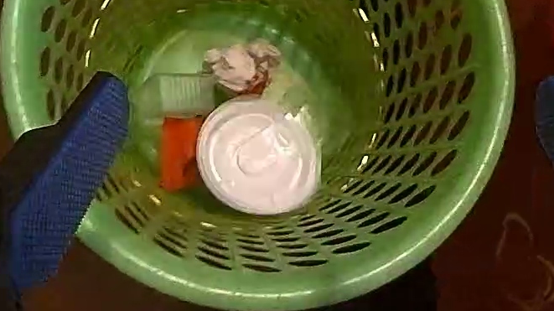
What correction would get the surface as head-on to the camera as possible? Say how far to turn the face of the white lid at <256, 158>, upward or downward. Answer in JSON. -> {"turn": "down", "degrees": 11}
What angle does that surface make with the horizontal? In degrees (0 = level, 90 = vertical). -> 7 deg
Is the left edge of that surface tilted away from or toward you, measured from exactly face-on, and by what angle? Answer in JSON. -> {"direction": "toward", "degrees": 2}
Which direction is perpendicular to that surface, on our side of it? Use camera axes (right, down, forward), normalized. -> [0.07, -0.20, -0.98]
